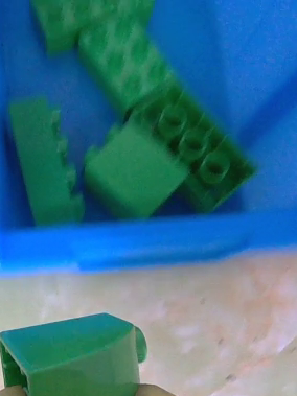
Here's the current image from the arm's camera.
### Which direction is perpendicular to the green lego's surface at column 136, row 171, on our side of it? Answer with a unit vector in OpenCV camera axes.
[0.18, -0.30, -0.94]

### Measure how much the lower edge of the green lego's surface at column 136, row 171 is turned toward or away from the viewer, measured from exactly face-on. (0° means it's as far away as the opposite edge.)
22 degrees toward the viewer.

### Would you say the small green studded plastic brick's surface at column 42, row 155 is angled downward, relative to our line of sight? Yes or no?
No.

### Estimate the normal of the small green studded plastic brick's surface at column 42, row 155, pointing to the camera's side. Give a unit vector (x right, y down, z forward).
[0.13, -0.34, -0.93]

